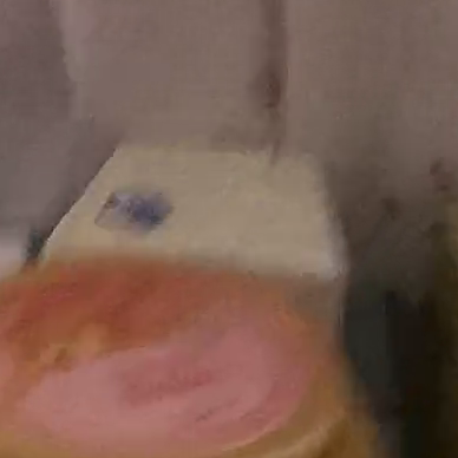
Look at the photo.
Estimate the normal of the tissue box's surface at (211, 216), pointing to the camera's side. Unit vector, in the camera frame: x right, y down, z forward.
[0.11, -0.92, -0.37]
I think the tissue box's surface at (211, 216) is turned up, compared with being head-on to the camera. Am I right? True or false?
true
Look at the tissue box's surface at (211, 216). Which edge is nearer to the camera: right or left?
left
